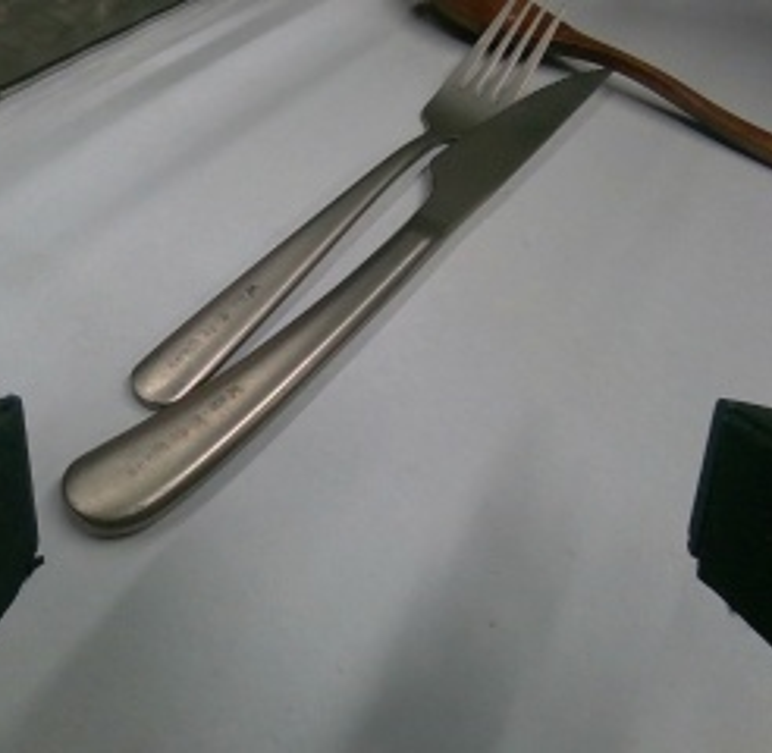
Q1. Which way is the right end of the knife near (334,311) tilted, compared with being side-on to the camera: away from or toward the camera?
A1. away

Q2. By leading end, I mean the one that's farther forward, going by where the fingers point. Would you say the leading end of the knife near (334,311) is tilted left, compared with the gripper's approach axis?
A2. no

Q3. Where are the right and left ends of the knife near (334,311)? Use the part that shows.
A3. (596,60) and (96,539)

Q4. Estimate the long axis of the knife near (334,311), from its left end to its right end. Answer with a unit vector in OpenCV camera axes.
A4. [0.53, -0.60, 0.60]

